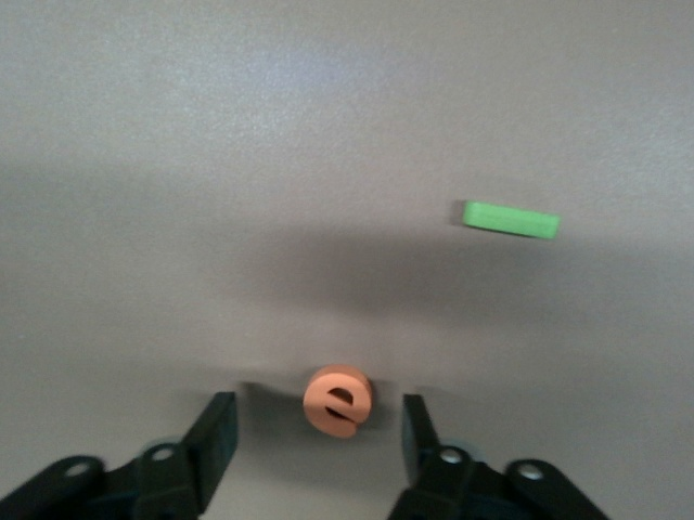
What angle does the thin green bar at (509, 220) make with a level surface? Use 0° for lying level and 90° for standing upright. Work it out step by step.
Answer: Ends: left (463, 213); right (558, 228)
Axis, right to left (right, down, forward): (-0.99, -0.16, 0.05)
Up: (-0.03, 0.18, -0.98)
Result: 3 deg
